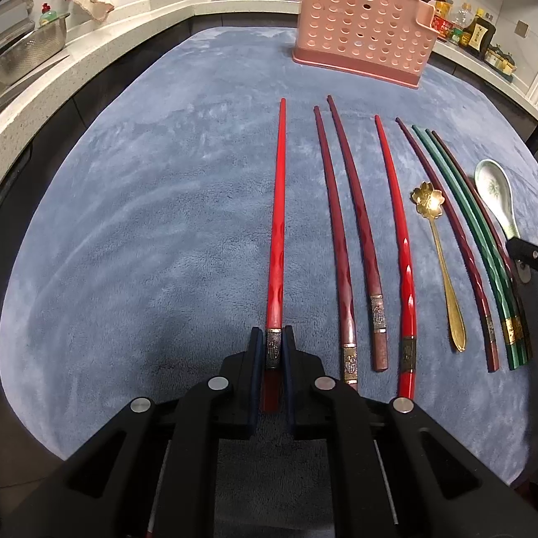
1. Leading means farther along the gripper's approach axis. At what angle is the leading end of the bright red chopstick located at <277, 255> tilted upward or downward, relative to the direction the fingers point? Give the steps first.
Ends: upper <282, 98>; lower <270, 412>
Axis, lower to upper (right, down, forward): (0.05, -0.92, 0.39)
Fingers: (0.00, -0.27, 0.96)
Result: 51 degrees upward.
